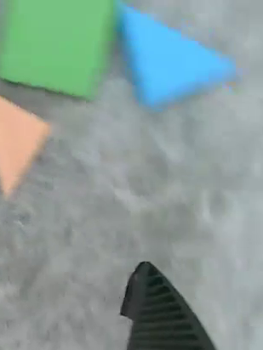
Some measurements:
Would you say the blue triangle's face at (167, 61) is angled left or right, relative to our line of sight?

Right.

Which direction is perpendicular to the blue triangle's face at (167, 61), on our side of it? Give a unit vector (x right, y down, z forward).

x=0.35, y=0.33, z=-0.88

